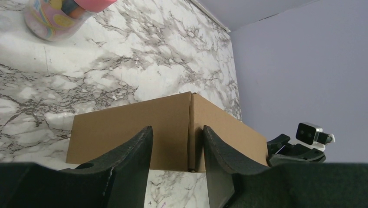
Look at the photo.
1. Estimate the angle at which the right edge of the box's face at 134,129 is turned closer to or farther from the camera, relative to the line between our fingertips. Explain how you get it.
Normal (right, down, forward): (-0.57, -0.27, -0.78)
Line between the fingertips: (1.00, 0.00, 0.00)
Result: closer by 35 deg
